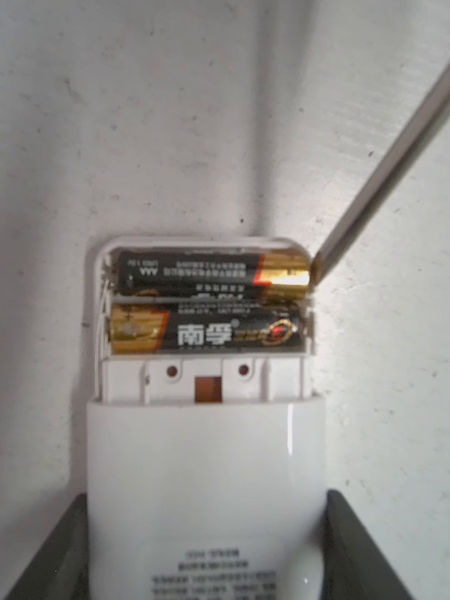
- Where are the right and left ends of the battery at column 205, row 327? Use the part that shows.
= column 303, row 325 and column 109, row 330
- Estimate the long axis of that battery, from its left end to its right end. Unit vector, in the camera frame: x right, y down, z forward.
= x=0.99, y=-0.03, z=0.15
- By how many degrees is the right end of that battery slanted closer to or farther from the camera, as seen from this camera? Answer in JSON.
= {"direction": "farther", "degrees": 6}
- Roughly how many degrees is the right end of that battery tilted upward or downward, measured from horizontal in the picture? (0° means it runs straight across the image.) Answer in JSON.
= {"direction": "up", "degrees": 2}
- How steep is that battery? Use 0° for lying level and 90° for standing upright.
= 1°
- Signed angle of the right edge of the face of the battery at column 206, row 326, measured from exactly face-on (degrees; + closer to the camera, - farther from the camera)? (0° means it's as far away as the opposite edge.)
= -6
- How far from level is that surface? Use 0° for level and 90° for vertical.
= 6°
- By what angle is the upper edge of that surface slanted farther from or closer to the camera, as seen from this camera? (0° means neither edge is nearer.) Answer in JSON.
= {"direction": "farther", "degrees": 1}
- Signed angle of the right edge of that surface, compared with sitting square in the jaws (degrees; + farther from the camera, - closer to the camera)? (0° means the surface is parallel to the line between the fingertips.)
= 4
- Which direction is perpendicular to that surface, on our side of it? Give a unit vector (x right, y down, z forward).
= x=0.15, y=-0.08, z=-0.99
